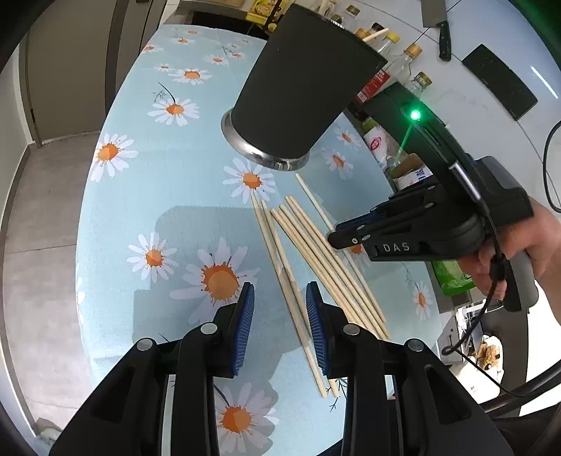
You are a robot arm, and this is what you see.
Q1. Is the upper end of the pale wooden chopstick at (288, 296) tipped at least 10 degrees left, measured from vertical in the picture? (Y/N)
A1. Y

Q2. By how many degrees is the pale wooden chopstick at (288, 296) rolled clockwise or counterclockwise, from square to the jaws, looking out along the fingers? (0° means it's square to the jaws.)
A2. 23 degrees counterclockwise.

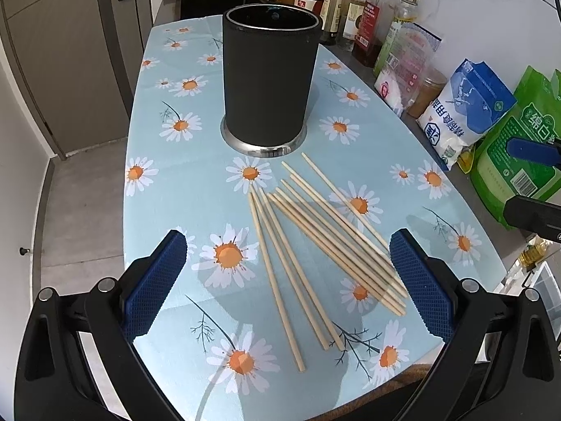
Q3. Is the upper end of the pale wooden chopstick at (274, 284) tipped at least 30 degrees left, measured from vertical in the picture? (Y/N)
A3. N

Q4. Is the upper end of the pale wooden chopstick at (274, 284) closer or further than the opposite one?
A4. Further.

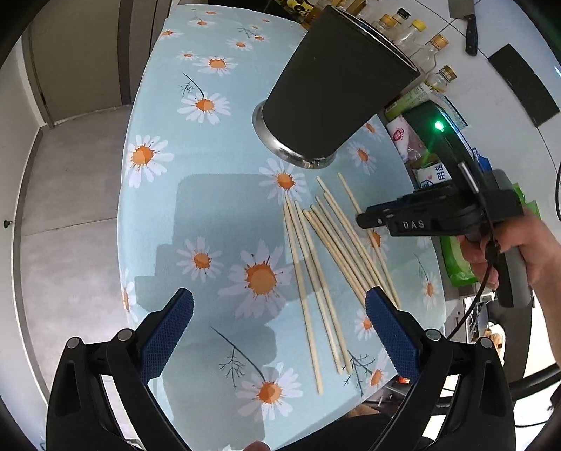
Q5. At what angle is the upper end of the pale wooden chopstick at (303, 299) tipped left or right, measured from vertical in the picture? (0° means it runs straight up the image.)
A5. 11 degrees left.

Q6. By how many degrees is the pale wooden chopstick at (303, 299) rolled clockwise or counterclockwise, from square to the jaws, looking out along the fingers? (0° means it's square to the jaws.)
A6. 12 degrees counterclockwise.

